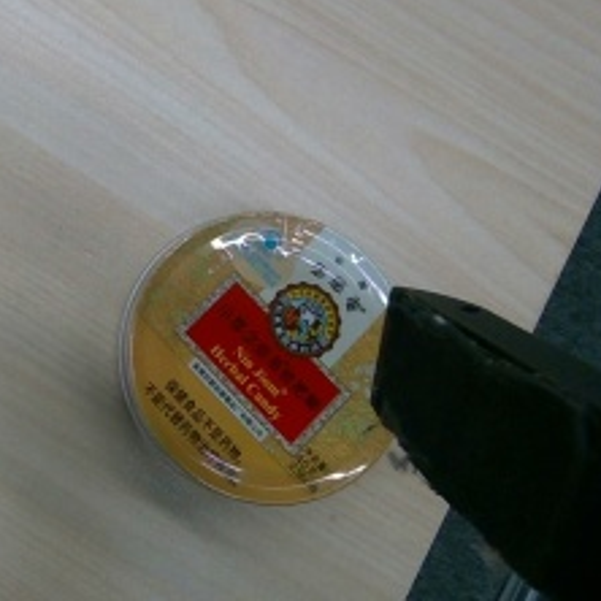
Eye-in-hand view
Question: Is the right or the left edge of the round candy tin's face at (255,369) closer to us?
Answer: left

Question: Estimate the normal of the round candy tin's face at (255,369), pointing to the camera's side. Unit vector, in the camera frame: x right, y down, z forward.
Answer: (0.43, -0.09, -0.90)

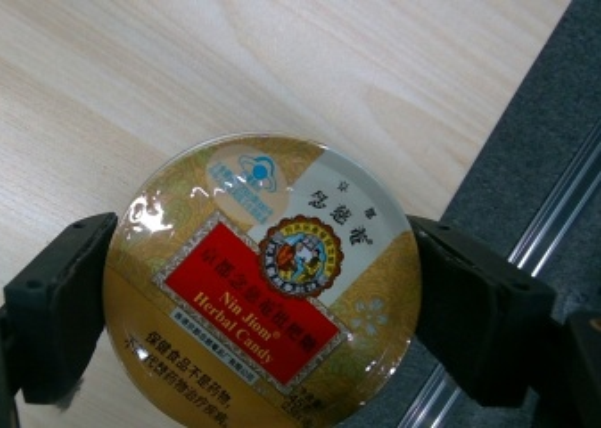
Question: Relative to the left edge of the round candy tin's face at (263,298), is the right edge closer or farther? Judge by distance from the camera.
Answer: farther

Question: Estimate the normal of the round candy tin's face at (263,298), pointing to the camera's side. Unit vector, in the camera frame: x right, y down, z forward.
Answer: (0.23, 0.12, -0.97)

